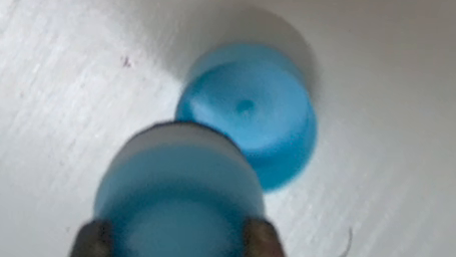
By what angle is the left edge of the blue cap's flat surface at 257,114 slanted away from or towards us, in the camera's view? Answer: 2° towards
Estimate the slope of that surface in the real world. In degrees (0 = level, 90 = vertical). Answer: 4°
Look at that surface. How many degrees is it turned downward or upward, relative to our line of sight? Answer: 26° down
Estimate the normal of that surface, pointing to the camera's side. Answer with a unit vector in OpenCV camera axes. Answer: [-0.01, 0.45, -0.89]
